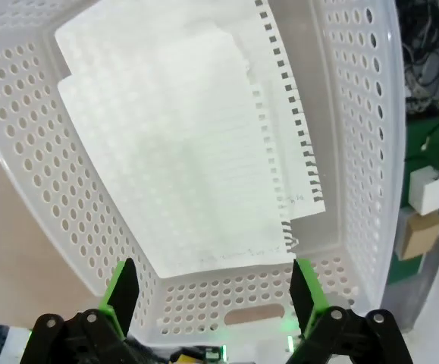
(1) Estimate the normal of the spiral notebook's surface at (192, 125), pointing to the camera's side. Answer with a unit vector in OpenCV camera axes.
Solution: (-0.03, 0.52, -0.85)
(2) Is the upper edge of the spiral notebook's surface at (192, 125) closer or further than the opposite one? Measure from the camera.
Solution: Closer.
